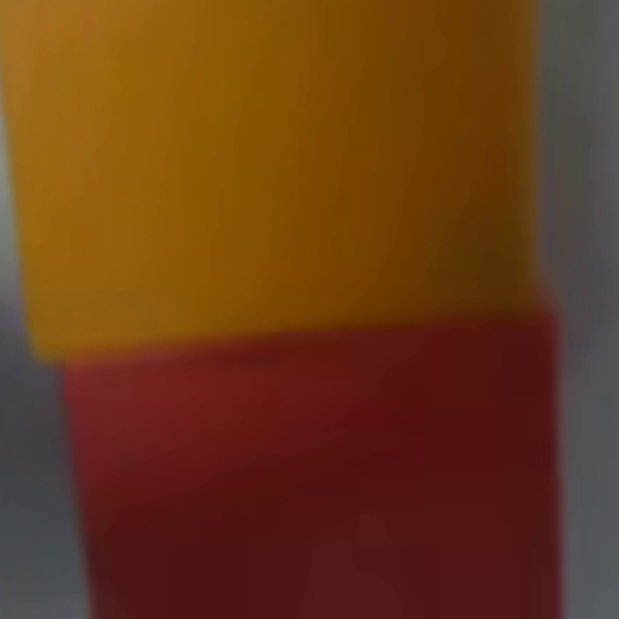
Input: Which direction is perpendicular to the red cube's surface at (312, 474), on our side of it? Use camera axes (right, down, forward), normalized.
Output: x=0.07, y=0.44, z=-0.90
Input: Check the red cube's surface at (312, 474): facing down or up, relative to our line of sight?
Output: down
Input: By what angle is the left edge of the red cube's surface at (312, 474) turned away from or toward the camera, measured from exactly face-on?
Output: 5° toward the camera
